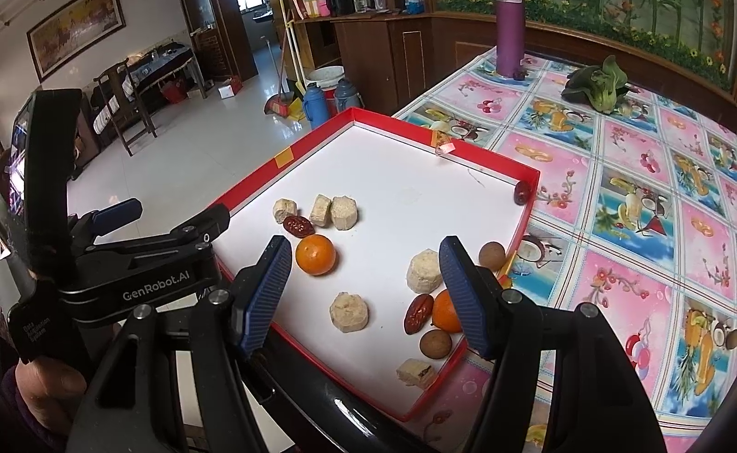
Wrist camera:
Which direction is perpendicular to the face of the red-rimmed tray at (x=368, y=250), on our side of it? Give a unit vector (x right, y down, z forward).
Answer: [-0.08, -0.62, -0.78]
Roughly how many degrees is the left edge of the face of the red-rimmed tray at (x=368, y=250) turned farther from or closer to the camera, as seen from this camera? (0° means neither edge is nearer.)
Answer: farther by 6 degrees
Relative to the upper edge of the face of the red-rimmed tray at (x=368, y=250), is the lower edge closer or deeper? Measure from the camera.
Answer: closer
